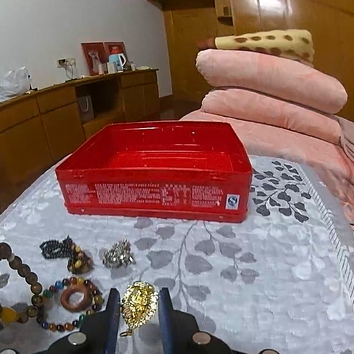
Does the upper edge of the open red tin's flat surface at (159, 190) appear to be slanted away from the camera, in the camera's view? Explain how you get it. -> Normal (right, down, forward): x=-0.09, y=0.45, z=-0.89
Result: no
